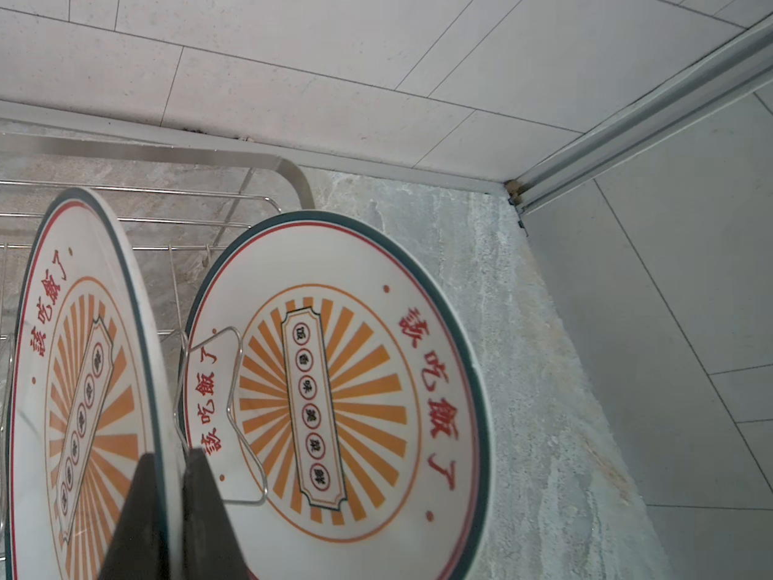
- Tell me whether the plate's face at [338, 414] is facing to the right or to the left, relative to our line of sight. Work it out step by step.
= Normal (right, down, forward): x=-0.50, y=-0.10, z=-0.86
Result: to the left
